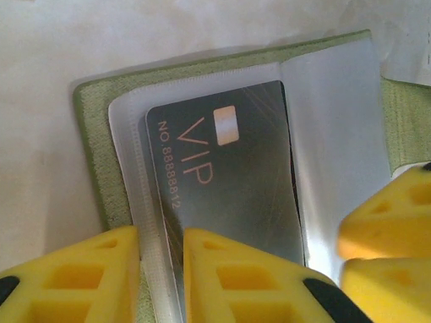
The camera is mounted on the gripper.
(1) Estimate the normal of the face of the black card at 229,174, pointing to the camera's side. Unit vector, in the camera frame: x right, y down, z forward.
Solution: [0.63, 0.11, -0.77]
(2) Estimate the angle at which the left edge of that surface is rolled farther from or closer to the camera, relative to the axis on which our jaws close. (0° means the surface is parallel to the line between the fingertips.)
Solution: Closer by 30 deg
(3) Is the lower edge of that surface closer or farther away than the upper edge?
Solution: Farther away
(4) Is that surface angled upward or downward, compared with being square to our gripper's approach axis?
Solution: Up
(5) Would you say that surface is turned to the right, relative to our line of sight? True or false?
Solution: True
